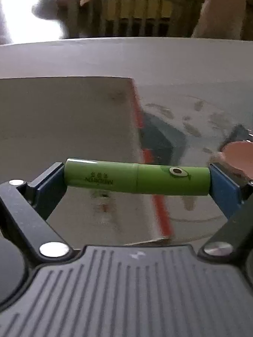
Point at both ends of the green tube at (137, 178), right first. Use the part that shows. (209, 183) and (64, 170)
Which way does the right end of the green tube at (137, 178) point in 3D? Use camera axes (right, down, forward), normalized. x=0.99, y=0.10, z=-0.05
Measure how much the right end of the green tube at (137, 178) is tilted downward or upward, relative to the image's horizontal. down by 5°
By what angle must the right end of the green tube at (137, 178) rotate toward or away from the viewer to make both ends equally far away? turn it away from the viewer by 1°
